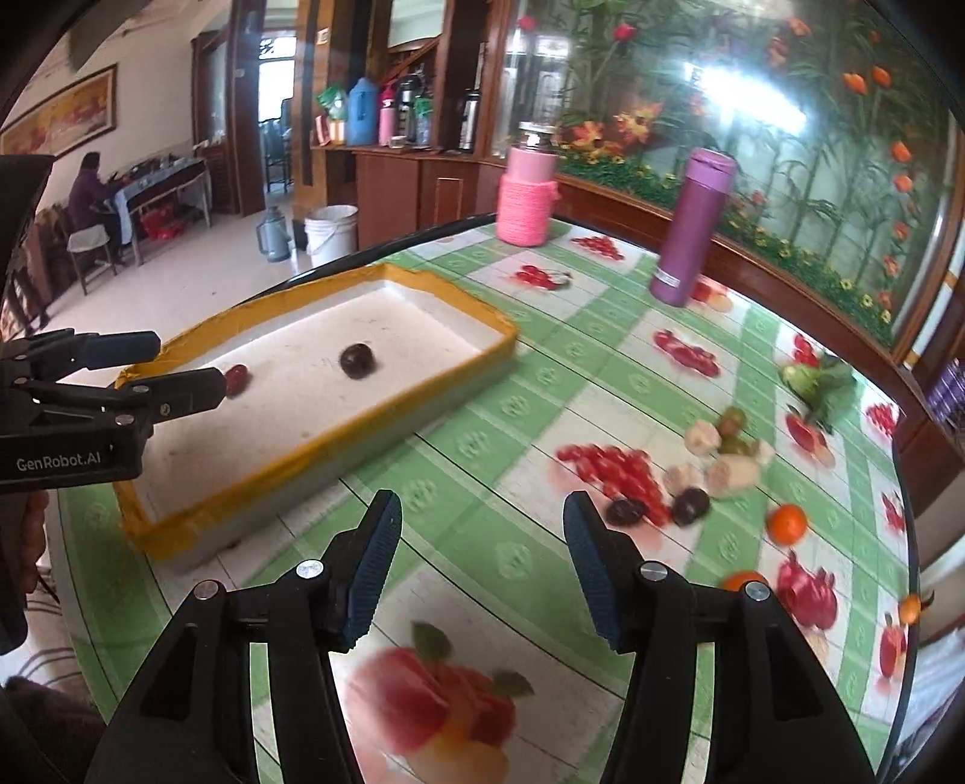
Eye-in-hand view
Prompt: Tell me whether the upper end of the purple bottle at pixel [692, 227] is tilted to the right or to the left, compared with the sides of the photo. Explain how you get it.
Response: Ends: upper [714, 150]; lower [665, 303]
Result: to the right

